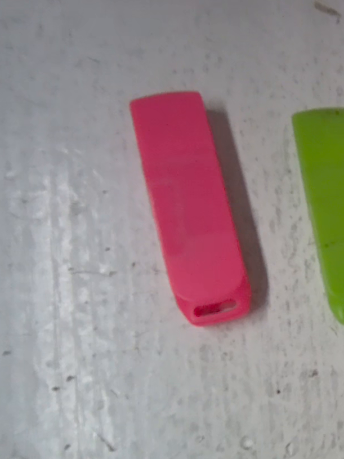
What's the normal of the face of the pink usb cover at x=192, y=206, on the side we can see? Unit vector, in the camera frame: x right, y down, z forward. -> (-0.27, -0.33, -0.90)
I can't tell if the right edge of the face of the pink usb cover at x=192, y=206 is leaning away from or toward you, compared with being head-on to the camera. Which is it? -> toward
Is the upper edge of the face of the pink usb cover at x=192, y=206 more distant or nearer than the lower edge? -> more distant
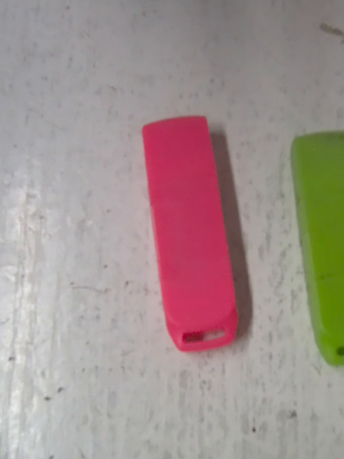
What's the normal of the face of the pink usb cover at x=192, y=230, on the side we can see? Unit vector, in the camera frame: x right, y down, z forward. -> (-0.10, -0.35, -0.93)
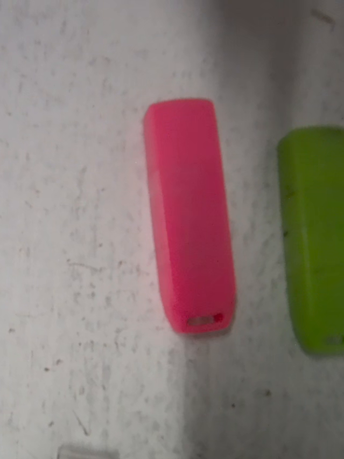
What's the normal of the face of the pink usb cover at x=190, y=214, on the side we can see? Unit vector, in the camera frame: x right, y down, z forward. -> (0.38, -0.25, -0.89)
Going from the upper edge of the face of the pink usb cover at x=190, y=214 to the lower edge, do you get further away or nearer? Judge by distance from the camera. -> nearer
